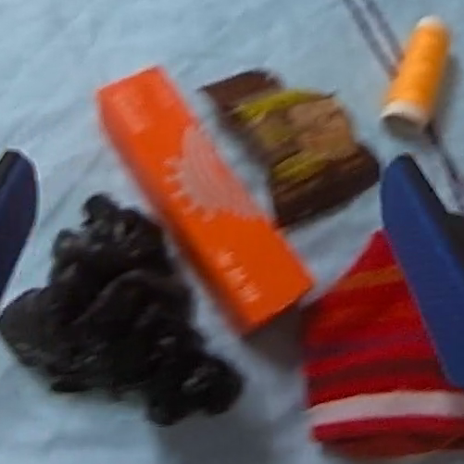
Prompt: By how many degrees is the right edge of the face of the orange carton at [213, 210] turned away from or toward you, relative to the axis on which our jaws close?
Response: 7° away

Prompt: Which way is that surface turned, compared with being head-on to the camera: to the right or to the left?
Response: right

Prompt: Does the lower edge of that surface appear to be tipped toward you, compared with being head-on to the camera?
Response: yes

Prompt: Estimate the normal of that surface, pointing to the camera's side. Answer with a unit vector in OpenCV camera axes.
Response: x=0.17, y=-0.34, z=-0.92

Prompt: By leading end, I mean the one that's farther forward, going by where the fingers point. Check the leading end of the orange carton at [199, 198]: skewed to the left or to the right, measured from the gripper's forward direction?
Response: left

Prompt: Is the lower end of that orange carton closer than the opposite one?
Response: yes

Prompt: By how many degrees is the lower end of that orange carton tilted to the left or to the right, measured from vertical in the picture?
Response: 35° right

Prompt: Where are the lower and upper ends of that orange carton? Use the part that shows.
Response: [283, 315] and [118, 77]

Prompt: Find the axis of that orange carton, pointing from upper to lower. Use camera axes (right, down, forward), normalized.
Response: x=0.56, y=0.80, z=-0.20

